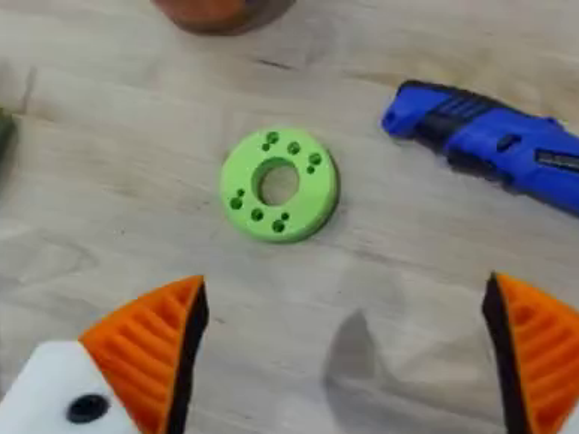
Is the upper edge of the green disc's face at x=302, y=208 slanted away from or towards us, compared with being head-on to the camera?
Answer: Away.
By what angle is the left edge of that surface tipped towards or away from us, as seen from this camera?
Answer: Away by 13°.
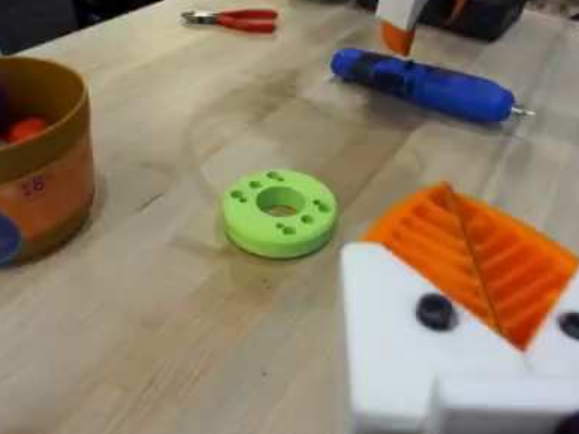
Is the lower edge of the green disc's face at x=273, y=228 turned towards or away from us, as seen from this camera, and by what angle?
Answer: Towards by 48°.
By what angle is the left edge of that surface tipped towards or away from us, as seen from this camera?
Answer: Towards by 2°.
